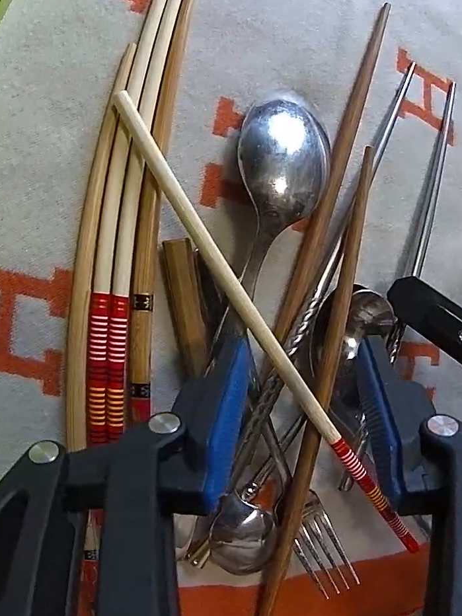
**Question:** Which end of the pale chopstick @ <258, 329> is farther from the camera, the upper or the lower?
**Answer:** Lower.

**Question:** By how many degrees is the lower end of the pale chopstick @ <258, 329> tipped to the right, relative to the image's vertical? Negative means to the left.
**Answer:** 33

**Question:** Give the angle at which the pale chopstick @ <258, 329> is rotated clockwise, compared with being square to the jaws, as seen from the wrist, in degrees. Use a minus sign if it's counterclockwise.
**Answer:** -32

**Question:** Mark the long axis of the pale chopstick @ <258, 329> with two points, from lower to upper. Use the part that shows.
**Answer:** <418, 550> and <119, 93>

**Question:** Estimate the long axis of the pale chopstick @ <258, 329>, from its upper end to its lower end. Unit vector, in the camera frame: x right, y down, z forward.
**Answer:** x=0.53, y=0.83, z=0.13

